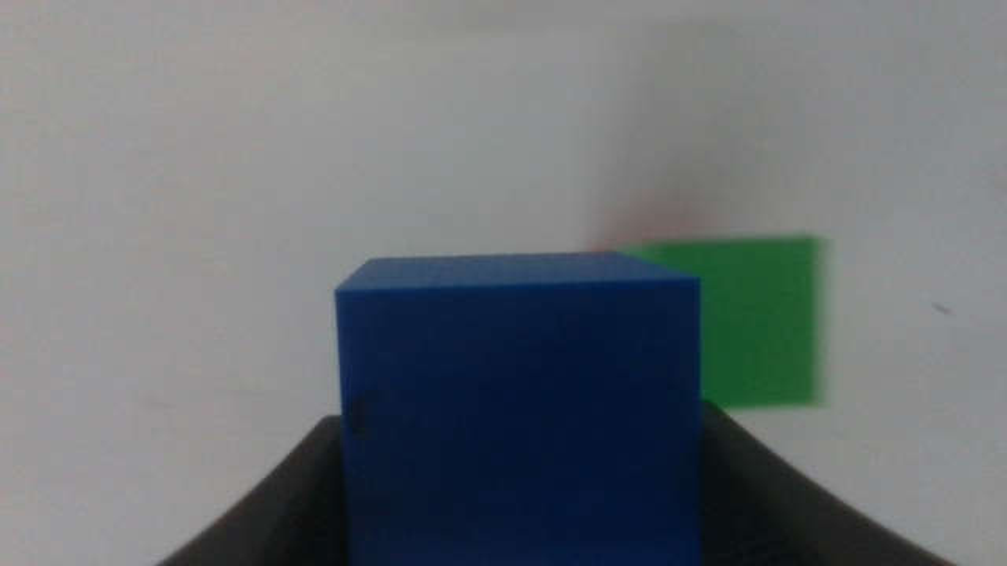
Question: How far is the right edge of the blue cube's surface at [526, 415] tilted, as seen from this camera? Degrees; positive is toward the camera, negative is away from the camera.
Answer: -5

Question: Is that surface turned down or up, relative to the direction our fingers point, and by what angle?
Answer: Up by 22°.

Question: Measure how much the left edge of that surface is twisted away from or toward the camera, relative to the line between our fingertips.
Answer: Toward by 4°.

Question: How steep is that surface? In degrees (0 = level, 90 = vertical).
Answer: 1°.

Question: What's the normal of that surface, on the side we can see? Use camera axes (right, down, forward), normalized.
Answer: x=0.06, y=-0.01, z=-1.00

